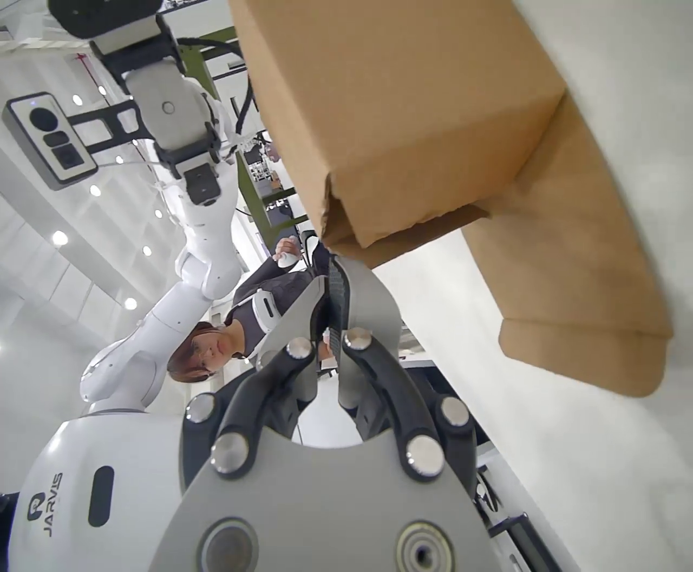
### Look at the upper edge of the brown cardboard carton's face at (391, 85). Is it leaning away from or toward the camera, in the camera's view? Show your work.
Normal (right, down, forward): (0.05, -0.09, -0.99)
Result: away from the camera

